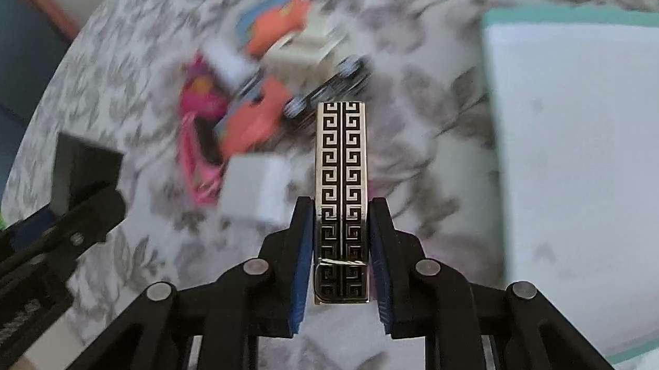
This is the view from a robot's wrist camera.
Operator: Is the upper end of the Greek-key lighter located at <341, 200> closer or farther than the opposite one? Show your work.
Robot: Ends: upper <343, 96>; lower <337, 304>
Axis, lower to upper (right, down, forward): x=0.04, y=-0.98, z=0.21
Result: farther
